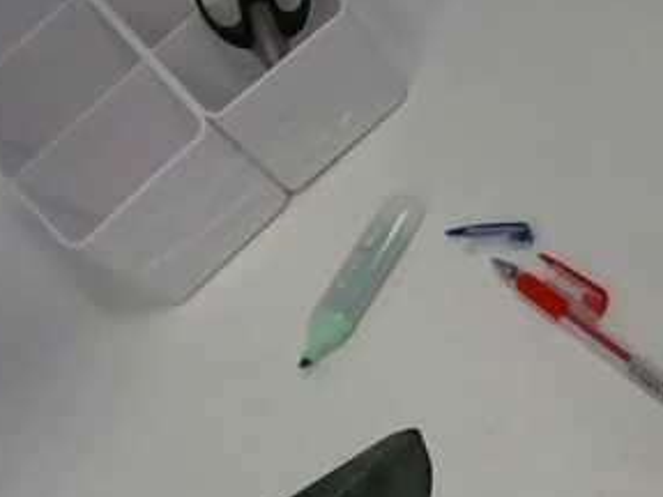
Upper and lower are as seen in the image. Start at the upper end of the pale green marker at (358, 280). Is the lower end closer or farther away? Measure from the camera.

Closer.

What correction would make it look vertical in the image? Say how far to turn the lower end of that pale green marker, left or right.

Turn it right by 33 degrees.

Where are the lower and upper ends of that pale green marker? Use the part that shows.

(301, 367) and (413, 196)

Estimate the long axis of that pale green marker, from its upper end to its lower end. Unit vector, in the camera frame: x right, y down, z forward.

[-0.54, 0.82, -0.18]

